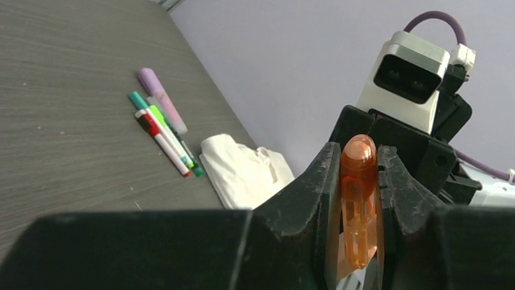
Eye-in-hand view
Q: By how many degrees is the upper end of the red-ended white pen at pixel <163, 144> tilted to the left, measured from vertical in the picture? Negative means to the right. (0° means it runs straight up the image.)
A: 38
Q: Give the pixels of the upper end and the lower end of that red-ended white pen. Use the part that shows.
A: <138, 111> and <188, 176>
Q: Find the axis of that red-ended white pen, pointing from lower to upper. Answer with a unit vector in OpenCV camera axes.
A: x=-0.59, y=-0.81, z=-0.03
